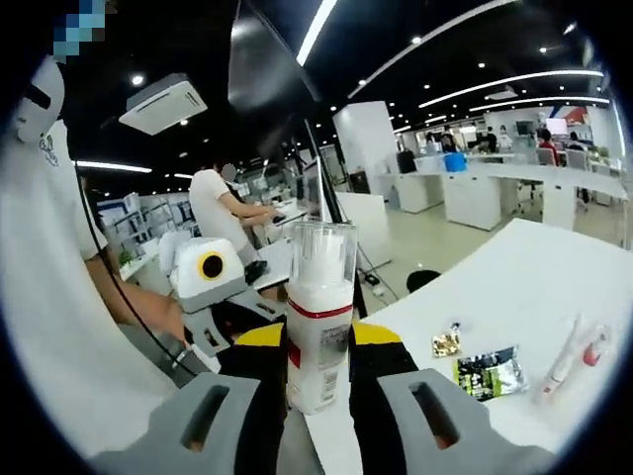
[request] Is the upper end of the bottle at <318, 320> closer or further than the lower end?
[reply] closer
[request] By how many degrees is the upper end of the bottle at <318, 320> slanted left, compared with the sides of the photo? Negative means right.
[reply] -6
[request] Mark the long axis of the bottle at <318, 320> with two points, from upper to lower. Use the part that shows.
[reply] <327, 223> and <309, 414>
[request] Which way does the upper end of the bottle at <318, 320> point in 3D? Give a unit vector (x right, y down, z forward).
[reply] [0.08, -0.99, -0.09]
